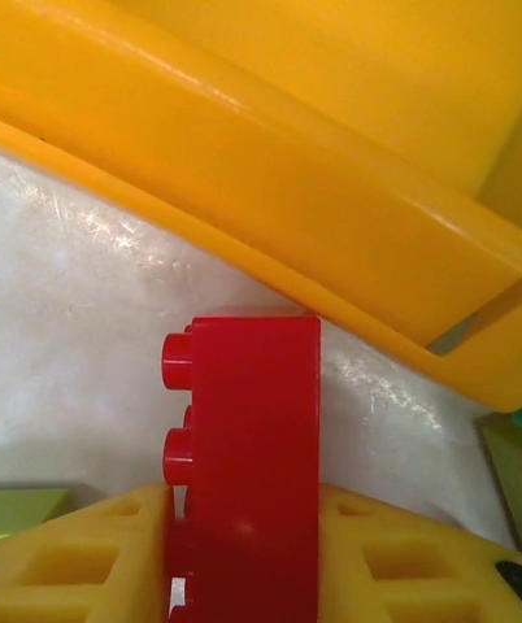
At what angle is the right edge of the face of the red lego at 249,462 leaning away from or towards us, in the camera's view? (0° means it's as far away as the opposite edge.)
4° towards us
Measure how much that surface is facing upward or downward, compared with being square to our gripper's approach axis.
25° upward
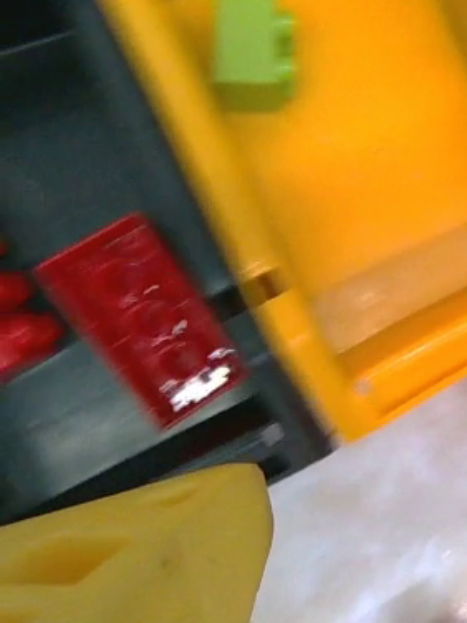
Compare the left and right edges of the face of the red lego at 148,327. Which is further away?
The left edge
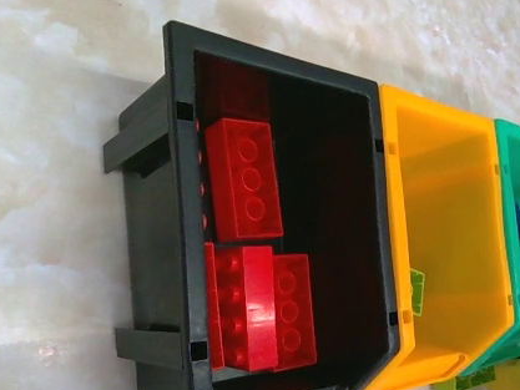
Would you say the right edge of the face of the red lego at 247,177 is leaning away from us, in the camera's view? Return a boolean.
True
